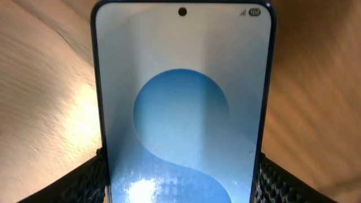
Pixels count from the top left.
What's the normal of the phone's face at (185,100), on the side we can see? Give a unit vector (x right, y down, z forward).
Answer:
x=-0.02, y=0.22, z=-0.97
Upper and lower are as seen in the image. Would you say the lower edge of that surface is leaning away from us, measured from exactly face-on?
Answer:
Yes
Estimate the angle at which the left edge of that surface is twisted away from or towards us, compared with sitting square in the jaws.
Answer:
1° away from us
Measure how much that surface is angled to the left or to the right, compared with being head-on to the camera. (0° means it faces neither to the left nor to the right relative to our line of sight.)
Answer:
0°
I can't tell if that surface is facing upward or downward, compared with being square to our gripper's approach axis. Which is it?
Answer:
Upward
